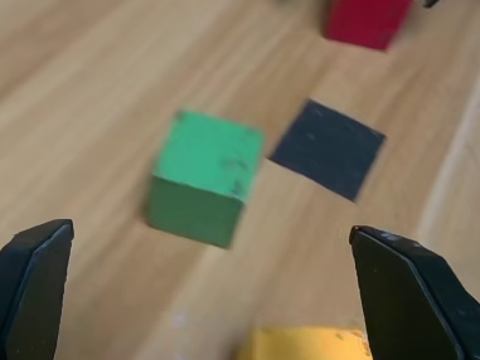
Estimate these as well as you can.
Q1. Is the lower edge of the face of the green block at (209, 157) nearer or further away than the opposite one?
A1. nearer

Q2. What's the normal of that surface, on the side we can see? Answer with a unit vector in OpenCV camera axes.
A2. x=0.16, y=-0.60, z=-0.79

